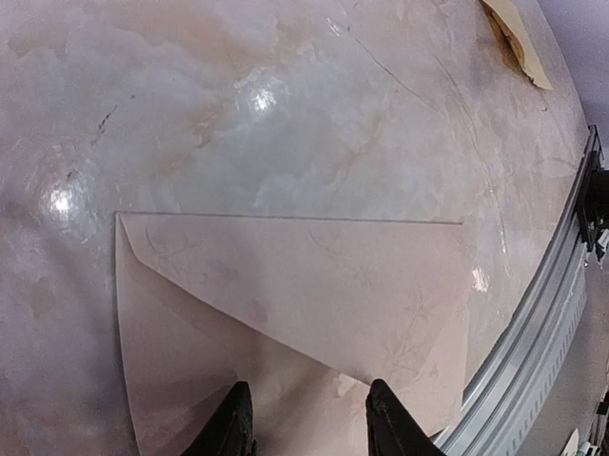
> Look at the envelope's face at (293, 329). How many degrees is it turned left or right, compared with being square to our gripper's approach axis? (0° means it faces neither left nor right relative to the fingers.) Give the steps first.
Normal (right, down, forward): (0.49, -0.06, -0.87)
Fingers: (0.00, -0.44, 0.90)
Result: right by 34°
